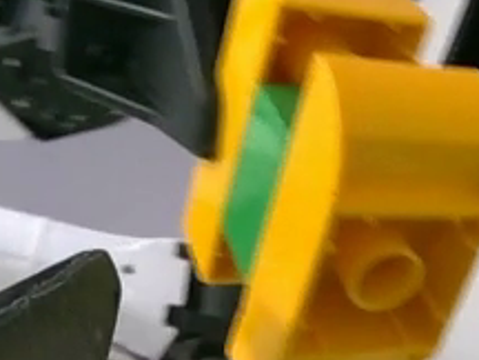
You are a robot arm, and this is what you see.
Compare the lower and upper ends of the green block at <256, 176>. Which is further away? the lower end
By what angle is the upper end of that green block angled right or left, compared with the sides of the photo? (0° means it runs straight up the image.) right by 14 degrees
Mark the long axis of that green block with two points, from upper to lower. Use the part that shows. <280, 83> and <232, 271>
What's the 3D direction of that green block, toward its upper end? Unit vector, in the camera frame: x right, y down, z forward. x=0.22, y=-0.88, z=-0.42
